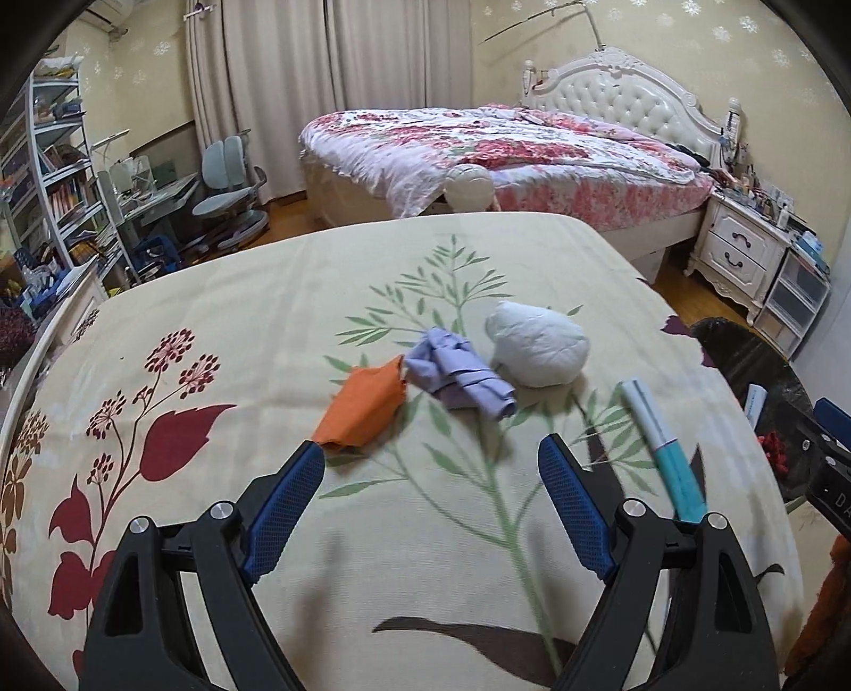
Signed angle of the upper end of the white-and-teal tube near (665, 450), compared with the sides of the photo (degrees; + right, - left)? -25
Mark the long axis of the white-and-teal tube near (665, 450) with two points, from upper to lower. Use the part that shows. (626, 379) and (695, 524)
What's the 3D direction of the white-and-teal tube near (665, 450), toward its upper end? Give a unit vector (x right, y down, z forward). x=-0.23, y=-0.75, z=0.62
